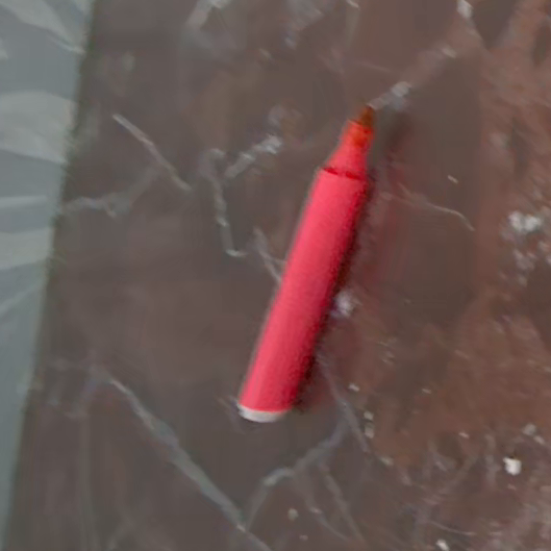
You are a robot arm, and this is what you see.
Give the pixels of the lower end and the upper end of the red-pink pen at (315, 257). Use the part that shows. (259, 421) and (367, 108)
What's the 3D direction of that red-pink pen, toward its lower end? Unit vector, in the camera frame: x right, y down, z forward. (-0.21, 0.91, 0.36)
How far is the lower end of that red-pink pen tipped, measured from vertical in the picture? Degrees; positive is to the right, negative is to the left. -19
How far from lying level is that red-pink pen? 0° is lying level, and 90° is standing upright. 0°.
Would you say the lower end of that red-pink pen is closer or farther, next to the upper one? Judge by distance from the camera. Farther.
